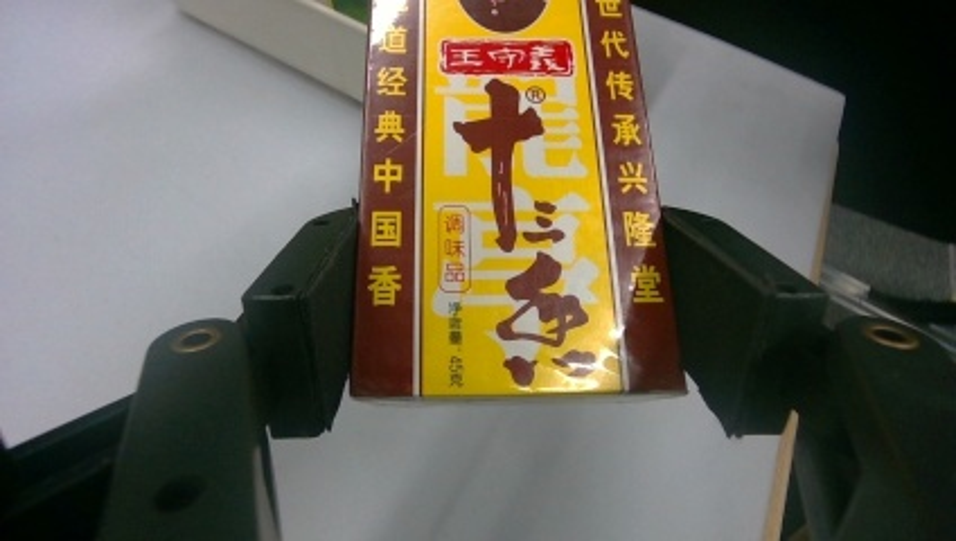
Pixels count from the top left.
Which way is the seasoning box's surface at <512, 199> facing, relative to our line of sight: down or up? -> up
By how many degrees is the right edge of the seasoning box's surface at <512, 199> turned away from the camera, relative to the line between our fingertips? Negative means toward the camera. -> 4
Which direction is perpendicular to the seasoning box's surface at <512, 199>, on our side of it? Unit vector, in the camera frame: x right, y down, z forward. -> [0.07, -0.28, -0.96]
